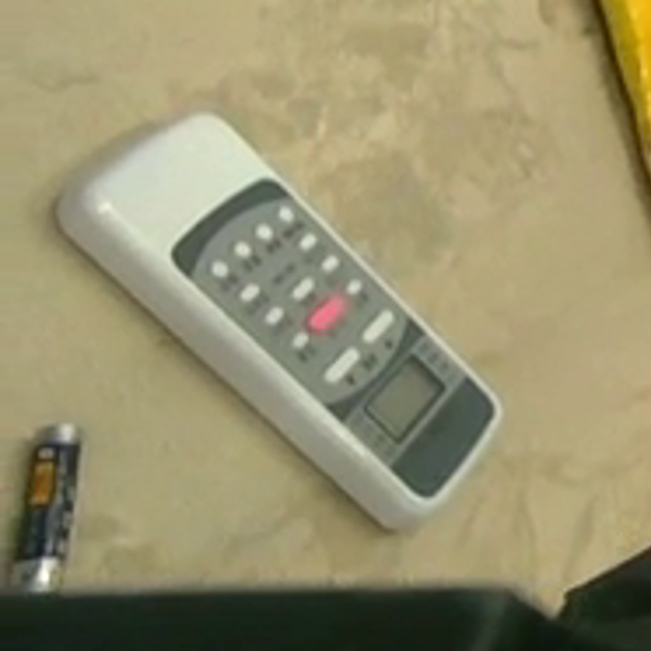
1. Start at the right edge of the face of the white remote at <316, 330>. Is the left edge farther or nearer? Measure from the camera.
nearer
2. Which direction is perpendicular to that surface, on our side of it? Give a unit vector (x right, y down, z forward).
(0.56, -0.36, -0.75)
